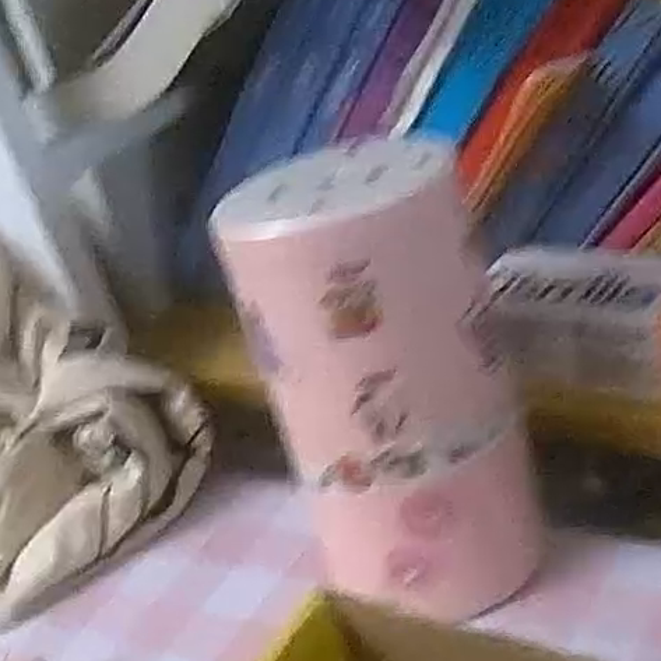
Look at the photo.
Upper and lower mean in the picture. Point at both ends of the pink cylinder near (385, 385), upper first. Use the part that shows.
(307, 153) and (462, 620)
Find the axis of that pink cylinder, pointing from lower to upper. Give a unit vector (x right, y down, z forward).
(-0.31, -0.87, -0.38)
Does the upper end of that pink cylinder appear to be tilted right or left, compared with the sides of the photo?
Left
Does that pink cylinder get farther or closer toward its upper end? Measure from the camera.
Closer
